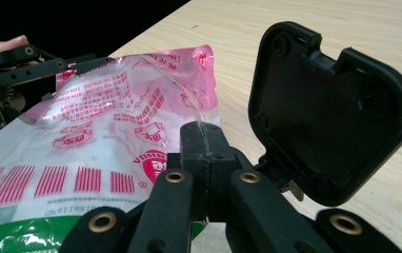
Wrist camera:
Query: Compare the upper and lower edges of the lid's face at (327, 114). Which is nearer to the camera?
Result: The upper edge
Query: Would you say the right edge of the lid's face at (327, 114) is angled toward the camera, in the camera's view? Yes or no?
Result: Yes
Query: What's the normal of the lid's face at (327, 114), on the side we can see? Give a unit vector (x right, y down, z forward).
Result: [-0.92, 0.30, -0.27]
